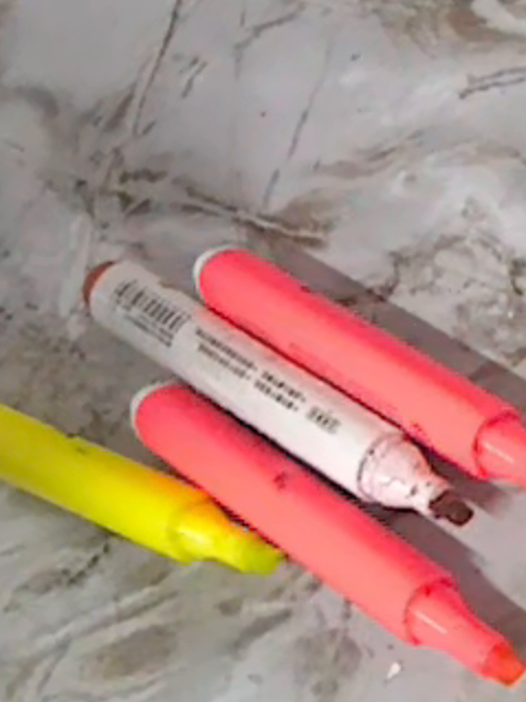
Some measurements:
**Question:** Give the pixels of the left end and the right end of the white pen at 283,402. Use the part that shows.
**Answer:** 87,278 and 468,519

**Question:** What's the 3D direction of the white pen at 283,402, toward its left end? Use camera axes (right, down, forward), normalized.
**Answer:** [-0.62, -0.37, 0.69]

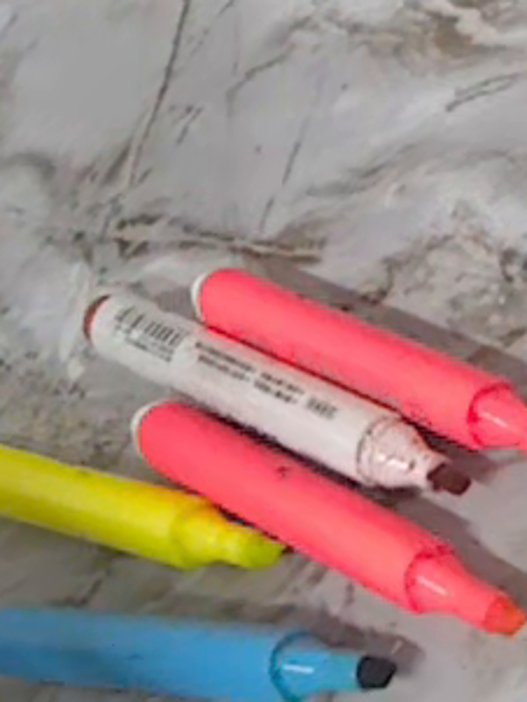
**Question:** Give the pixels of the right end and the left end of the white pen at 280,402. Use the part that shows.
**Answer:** 465,487 and 85,313

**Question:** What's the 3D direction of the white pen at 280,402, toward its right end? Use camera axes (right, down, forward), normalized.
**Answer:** [0.63, 0.27, -0.73]

